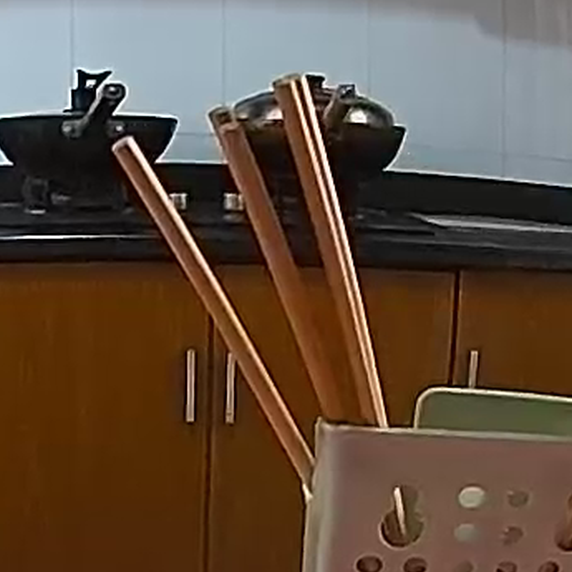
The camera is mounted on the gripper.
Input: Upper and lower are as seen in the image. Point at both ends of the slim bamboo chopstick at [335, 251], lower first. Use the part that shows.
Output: [378, 428] and [287, 76]
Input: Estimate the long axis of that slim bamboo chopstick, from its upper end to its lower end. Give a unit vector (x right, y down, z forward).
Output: [0.24, 0.89, 0.39]
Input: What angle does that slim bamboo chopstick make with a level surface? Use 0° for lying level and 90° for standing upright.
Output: 66°
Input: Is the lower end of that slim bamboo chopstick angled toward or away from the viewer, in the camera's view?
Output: away from the viewer
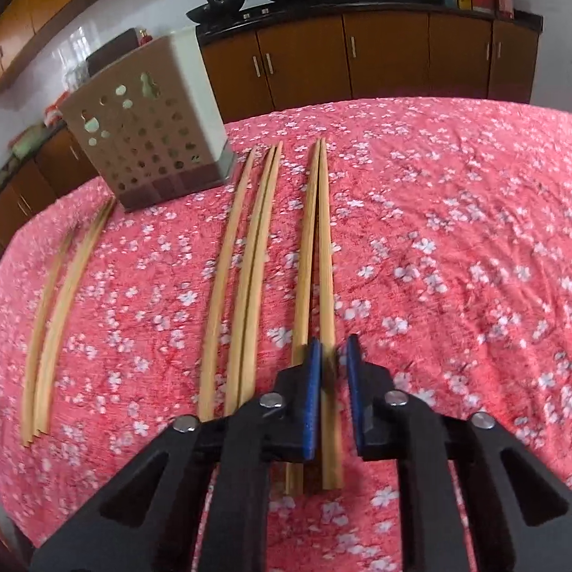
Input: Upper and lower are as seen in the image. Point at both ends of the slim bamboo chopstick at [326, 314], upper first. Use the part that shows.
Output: [322, 137] and [333, 489]
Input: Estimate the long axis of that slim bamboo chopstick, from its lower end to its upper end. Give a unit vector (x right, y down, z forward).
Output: [0.06, -0.84, 0.55]
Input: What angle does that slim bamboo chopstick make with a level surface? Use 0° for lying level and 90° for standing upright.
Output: 1°
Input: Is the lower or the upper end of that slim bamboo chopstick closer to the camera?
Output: the lower end
